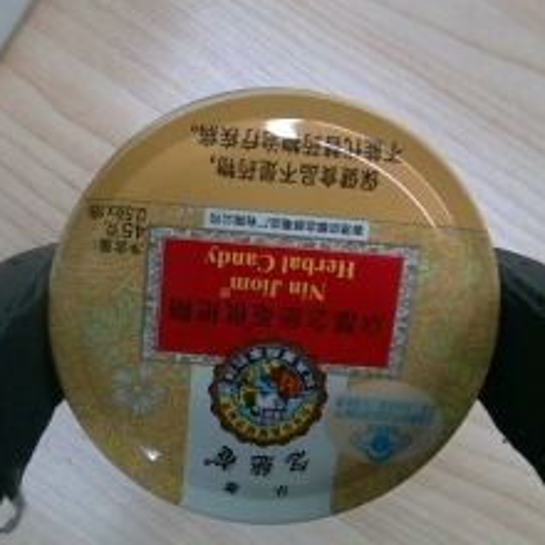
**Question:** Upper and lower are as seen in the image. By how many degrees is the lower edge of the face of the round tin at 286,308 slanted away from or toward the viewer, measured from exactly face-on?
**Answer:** away by 16 deg

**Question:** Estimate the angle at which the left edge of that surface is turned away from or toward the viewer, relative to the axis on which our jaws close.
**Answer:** 0 deg

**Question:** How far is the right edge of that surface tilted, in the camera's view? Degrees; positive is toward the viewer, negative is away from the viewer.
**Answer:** -7

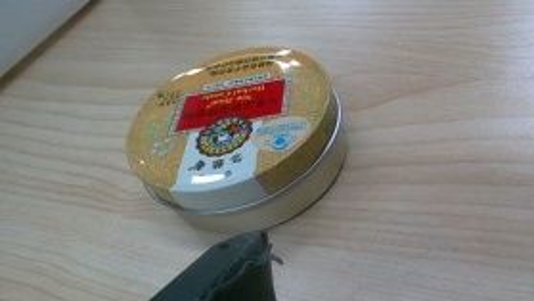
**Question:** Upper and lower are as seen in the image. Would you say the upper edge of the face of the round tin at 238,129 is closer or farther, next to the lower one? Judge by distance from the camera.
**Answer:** farther

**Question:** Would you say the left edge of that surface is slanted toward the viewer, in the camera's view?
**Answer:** nope

